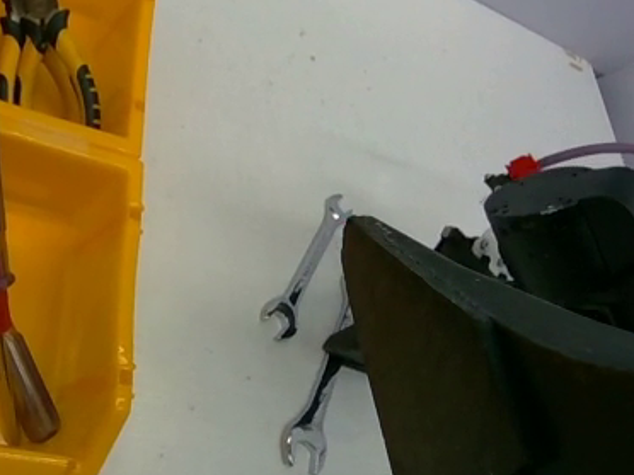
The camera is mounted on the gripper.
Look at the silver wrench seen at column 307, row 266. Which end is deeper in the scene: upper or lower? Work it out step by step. Ends: upper column 345, row 197; lower column 269, row 335
Axis, lower to upper (right, down, forward): (0.37, -0.66, 0.66)
Result: The upper end
